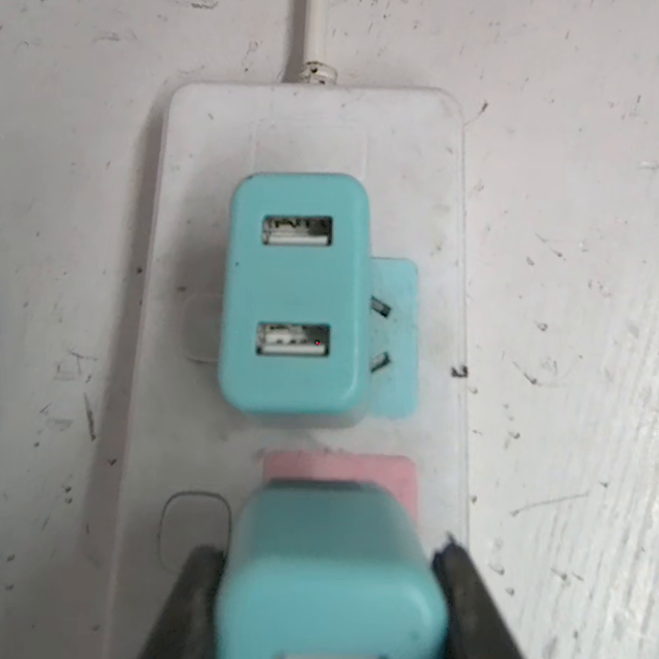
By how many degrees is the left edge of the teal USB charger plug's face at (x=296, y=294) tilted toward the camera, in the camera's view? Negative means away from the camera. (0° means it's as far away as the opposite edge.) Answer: -4
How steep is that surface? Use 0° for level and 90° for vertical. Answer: 1°.
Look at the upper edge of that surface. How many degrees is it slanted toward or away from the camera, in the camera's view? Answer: 9° away from the camera.
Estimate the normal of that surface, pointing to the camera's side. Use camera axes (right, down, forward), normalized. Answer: x=-0.03, y=-0.11, z=-0.99
